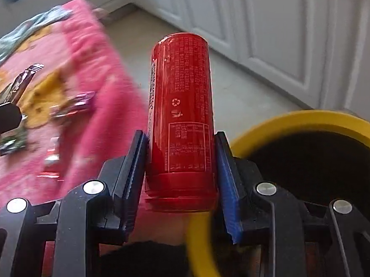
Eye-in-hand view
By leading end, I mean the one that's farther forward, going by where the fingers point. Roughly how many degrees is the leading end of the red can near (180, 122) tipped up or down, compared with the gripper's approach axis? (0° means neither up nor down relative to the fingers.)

Up by 43 degrees

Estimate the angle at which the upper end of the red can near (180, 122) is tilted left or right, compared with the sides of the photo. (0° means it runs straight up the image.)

0 degrees

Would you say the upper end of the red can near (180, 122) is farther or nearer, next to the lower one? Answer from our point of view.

Farther

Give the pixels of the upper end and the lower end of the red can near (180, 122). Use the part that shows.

(180, 33) and (179, 211)

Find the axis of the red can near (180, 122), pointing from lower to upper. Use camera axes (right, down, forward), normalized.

(-0.01, -0.95, 0.32)

